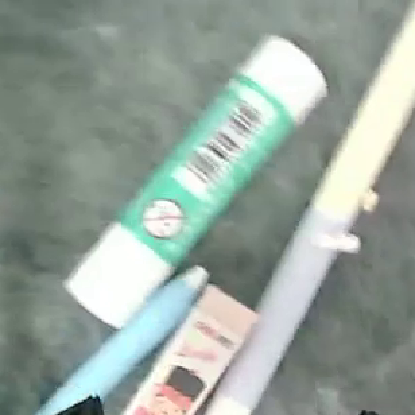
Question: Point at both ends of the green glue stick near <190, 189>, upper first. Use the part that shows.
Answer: <305, 53> and <88, 310>

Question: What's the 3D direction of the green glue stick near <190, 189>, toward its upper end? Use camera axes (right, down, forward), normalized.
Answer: [0.65, -0.75, 0.14]

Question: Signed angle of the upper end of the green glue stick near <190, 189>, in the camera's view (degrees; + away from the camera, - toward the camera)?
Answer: 9

